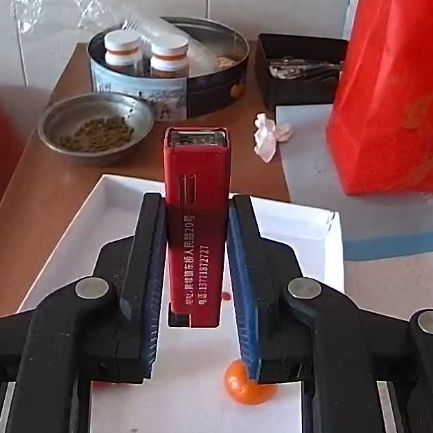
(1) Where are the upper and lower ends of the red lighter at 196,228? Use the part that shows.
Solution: 197,127 and 194,328
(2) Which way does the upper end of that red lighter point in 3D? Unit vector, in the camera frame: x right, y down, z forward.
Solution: (0.03, -0.86, -0.51)
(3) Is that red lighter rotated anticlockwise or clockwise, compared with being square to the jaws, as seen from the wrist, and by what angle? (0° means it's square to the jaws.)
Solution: 0°
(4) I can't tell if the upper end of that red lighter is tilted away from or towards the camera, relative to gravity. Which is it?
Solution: away
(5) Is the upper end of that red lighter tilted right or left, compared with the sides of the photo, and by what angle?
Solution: 1° right
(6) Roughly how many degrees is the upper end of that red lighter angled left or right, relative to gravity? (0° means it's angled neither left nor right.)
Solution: 2° left
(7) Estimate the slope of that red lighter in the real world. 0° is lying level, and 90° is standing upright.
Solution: 75°
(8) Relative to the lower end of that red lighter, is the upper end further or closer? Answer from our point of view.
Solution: closer
